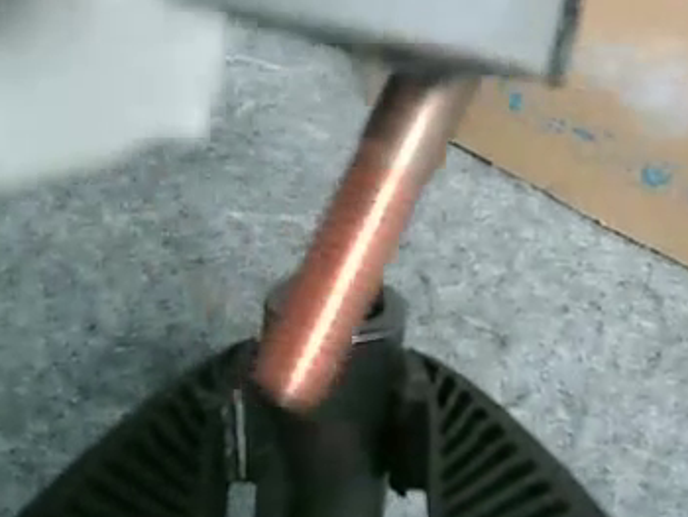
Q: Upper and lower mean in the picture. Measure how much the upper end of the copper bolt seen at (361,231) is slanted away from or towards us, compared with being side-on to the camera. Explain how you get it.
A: Ends: upper (441,62); lower (280,404)
Axis, lower to upper (right, down, forward): [0.43, -0.90, 0.00]
Result: away from us by 2°
